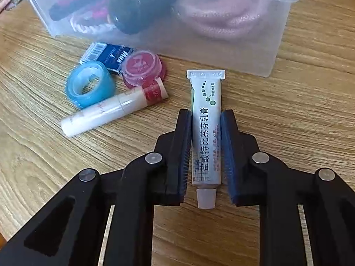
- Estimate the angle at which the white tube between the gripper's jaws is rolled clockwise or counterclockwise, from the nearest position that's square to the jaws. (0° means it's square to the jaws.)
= 0 degrees
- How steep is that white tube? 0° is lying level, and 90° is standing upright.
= 14 degrees
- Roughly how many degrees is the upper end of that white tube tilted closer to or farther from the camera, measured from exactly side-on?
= 6 degrees farther
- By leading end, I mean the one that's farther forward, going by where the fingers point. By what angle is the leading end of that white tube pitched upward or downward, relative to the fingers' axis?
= 50 degrees up
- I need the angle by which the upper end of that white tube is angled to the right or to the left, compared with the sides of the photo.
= 0 degrees
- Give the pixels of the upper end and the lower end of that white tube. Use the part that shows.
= <206, 69> and <205, 208>
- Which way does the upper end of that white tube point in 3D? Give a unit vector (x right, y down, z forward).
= x=0.04, y=-0.99, z=0.12
